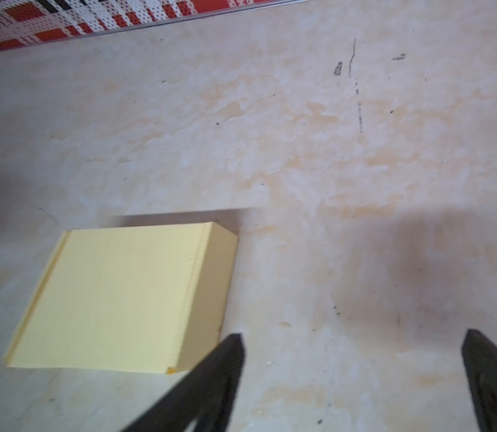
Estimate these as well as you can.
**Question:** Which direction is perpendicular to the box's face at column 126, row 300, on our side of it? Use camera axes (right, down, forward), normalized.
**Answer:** [-0.49, -0.39, -0.78]

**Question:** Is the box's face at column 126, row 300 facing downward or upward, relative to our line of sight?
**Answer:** up

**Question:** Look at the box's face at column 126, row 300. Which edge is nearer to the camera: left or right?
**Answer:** right

